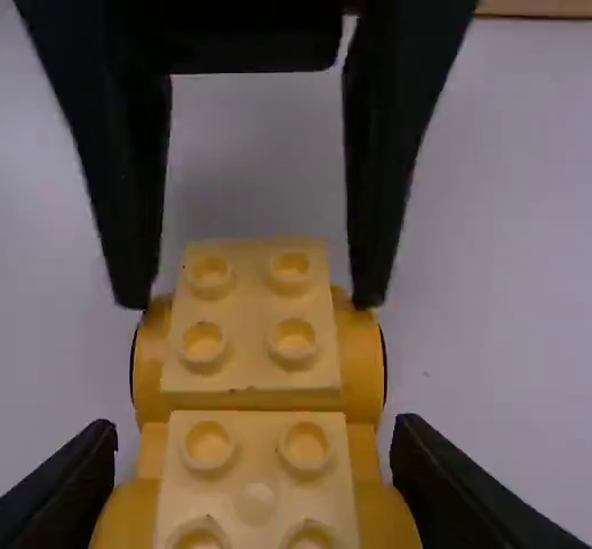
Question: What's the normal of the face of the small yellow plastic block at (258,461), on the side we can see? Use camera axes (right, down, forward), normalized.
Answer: x=0.06, y=-0.68, z=-0.73

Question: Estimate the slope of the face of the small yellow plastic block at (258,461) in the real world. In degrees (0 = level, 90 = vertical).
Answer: 1°

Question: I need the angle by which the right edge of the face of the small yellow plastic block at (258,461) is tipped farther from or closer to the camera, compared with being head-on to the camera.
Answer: 0°

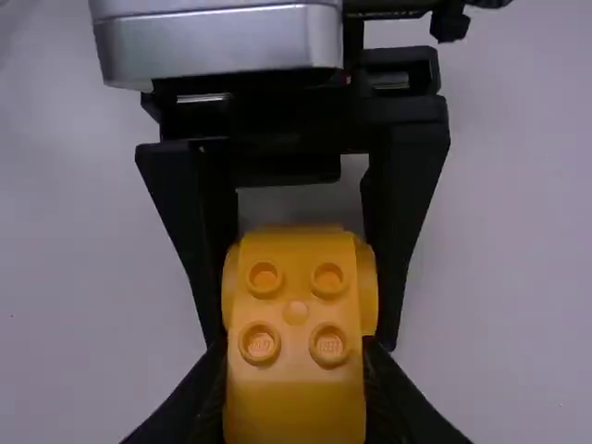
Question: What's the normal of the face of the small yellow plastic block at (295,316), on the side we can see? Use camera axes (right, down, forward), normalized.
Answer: x=-0.05, y=-0.51, z=-0.86

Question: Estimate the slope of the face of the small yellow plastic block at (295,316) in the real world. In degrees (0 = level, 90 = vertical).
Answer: 5°

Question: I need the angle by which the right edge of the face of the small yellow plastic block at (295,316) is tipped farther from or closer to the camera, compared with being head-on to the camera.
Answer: Closer to the camera by 3°

